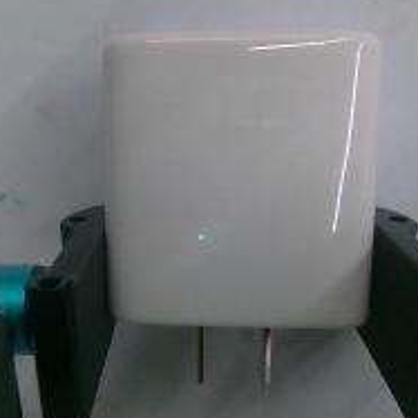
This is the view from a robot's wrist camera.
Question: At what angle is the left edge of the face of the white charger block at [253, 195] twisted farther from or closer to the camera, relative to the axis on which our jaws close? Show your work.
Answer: Normal (right, down, forward): (-0.02, 0.10, -0.99)
Line between the fingertips: (1.00, 0.00, 0.04)
Result: farther by 4°

